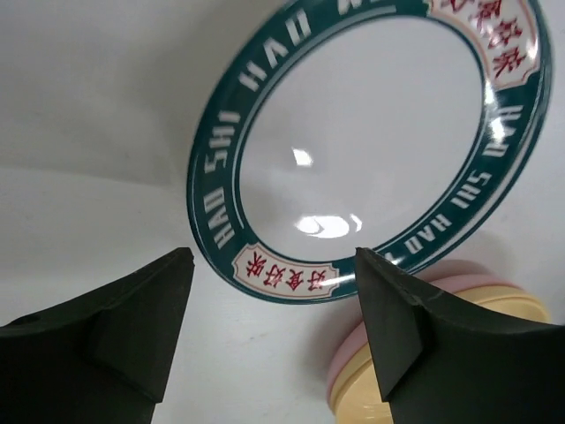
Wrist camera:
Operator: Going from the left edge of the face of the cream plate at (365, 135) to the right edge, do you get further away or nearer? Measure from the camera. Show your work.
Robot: Normal (right, down, forward): (0.28, 0.56, -0.78)
Result: further away
